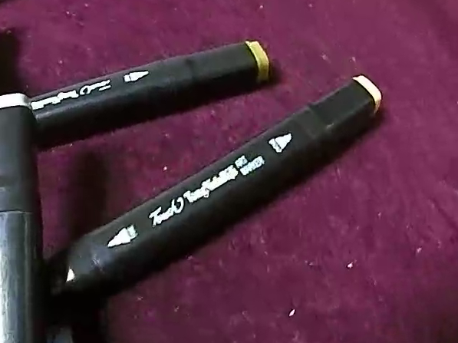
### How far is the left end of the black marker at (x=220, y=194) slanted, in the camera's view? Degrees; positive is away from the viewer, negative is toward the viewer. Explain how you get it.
Ends: left (x=52, y=291); right (x=379, y=91)
Axis, right to left (right, down, forward): [-0.80, 0.47, -0.38]
Result: -24

